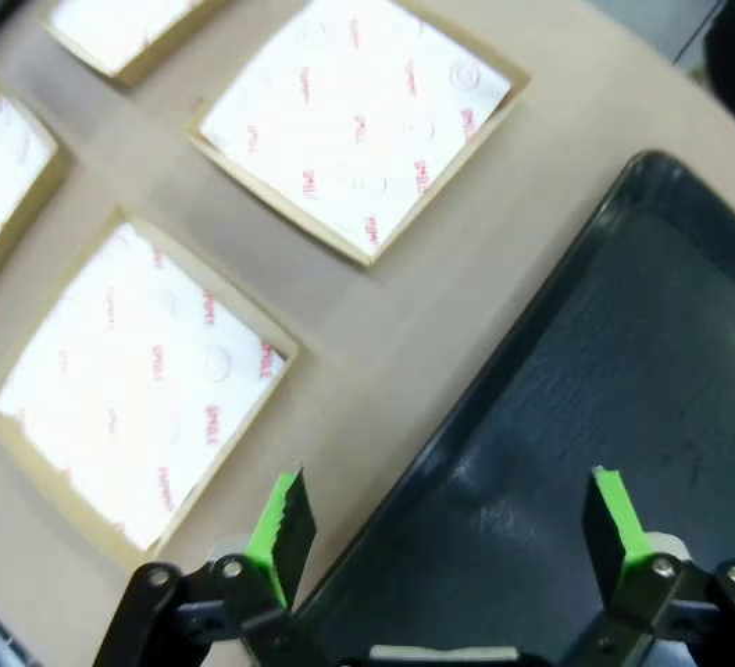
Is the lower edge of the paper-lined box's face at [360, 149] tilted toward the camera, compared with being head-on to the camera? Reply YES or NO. YES
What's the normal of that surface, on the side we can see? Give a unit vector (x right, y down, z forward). [-0.02, -0.13, -0.99]
